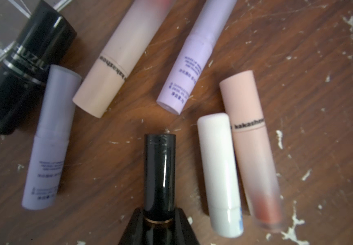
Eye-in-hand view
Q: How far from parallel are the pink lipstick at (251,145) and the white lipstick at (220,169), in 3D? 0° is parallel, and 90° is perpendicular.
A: 9 deg
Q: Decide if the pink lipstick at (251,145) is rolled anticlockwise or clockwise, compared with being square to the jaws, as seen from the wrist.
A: Anticlockwise
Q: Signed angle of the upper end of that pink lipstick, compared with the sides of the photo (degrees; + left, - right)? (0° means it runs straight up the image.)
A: 12
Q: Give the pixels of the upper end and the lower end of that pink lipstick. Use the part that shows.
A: (237,73) and (268,229)
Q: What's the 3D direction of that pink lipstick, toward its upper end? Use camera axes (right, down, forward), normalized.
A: x=-0.26, y=-0.96, z=-0.06
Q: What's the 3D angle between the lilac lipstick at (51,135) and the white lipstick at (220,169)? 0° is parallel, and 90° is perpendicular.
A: 23 deg
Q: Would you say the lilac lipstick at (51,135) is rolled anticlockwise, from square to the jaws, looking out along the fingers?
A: No
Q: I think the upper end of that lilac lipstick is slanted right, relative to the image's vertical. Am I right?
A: Yes
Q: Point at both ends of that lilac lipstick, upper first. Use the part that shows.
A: (66,68) and (35,210)
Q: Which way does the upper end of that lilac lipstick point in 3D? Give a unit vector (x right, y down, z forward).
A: x=0.27, y=-0.96, z=0.05
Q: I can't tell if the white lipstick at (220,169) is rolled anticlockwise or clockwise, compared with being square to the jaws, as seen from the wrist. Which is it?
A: Anticlockwise
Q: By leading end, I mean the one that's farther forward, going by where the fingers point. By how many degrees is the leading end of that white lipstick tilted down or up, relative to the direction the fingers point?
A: Up by 65 deg
